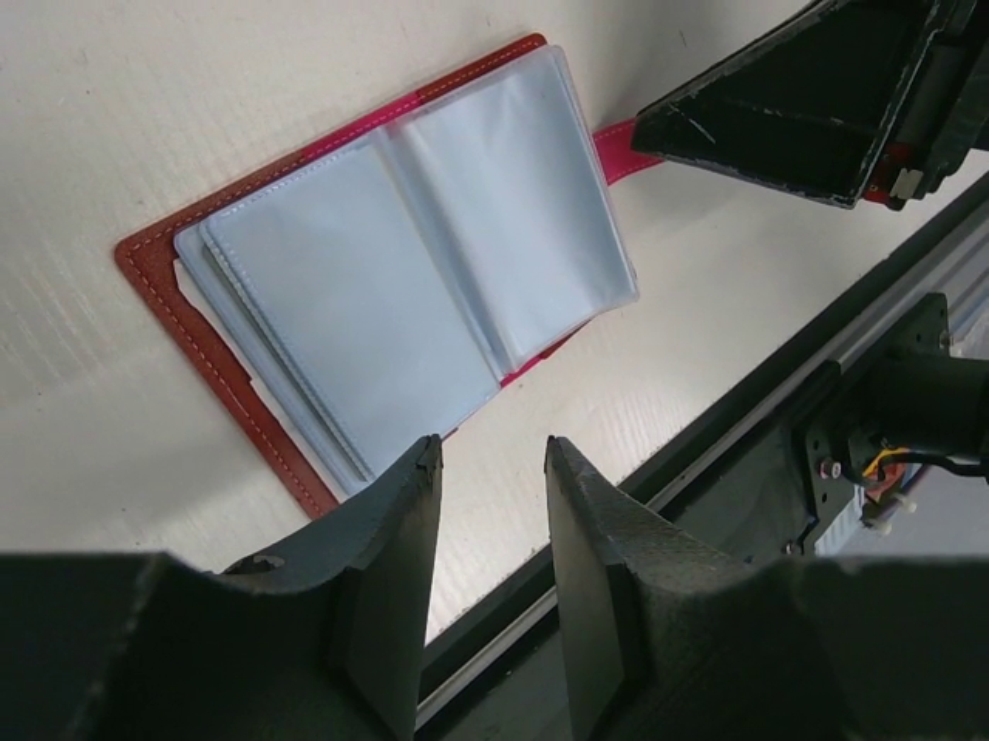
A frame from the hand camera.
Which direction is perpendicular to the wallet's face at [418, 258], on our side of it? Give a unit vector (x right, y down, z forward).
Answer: [0.55, 0.15, -0.82]
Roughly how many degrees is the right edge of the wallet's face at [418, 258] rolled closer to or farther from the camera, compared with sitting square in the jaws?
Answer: 34° farther from the camera
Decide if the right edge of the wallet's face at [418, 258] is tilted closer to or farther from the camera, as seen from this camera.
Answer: farther from the camera
